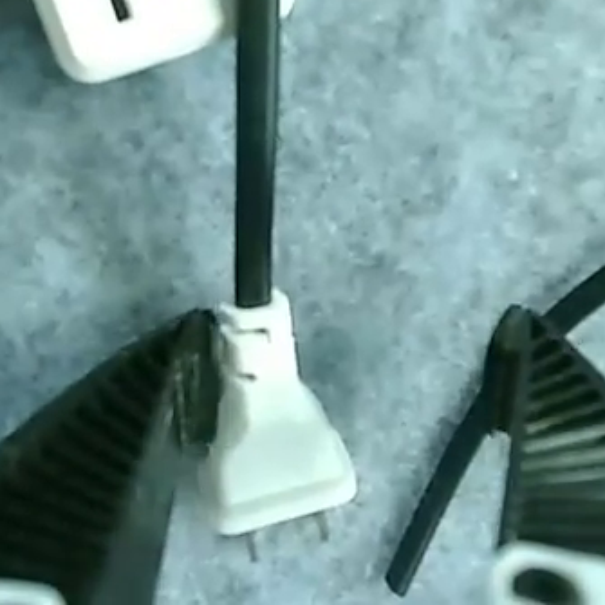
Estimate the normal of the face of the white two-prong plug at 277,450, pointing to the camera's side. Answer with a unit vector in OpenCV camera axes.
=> (0.22, 0.44, -0.87)
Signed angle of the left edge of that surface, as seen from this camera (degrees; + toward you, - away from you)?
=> 14
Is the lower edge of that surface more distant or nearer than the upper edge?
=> more distant
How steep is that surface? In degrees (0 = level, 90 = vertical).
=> 2°
